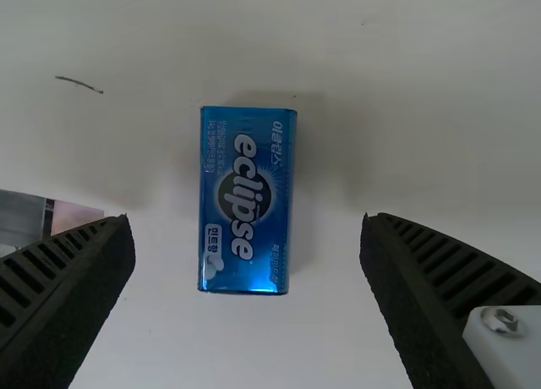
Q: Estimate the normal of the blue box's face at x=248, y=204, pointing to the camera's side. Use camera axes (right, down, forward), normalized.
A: (-0.01, 0.09, -1.00)
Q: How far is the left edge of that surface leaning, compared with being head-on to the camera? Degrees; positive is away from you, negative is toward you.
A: 4
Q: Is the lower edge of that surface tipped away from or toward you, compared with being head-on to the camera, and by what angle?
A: Away from me by 7°
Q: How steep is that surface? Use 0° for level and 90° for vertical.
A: 1°
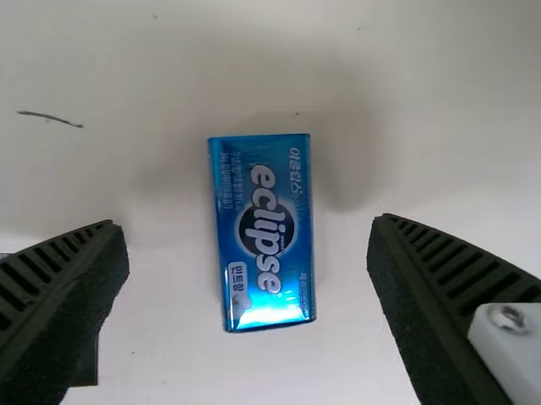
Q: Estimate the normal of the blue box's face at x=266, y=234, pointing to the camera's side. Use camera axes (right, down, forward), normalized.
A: (0.16, 0.14, -0.98)
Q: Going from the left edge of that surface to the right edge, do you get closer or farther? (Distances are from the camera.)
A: Farther
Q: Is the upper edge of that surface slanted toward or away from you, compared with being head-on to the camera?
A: Toward me
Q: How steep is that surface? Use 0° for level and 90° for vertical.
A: 2°
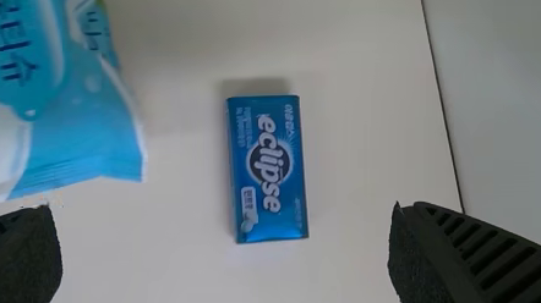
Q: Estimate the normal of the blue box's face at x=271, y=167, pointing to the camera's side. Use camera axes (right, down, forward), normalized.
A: (0.16, -0.10, -0.98)
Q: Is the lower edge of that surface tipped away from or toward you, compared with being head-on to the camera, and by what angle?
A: Toward me by 4°
